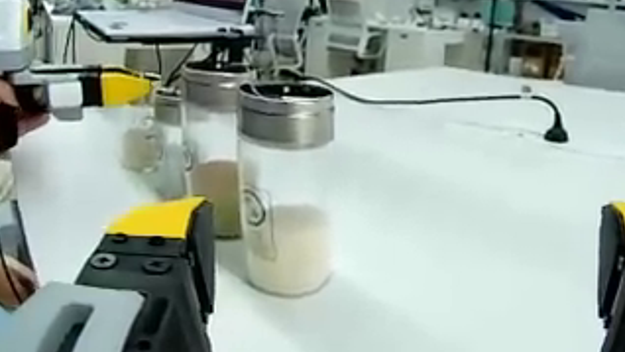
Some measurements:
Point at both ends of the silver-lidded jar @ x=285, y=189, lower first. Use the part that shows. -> x=285, y=296 and x=291, y=82
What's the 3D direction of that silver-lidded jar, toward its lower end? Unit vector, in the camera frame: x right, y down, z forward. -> x=-0.06, y=0.92, z=0.39
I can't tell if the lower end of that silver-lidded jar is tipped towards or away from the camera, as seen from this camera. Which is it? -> Away.
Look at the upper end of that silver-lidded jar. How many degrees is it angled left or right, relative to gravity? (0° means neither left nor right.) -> Right by 2 degrees.
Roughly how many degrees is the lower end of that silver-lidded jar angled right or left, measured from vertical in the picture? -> Left by 1 degree.
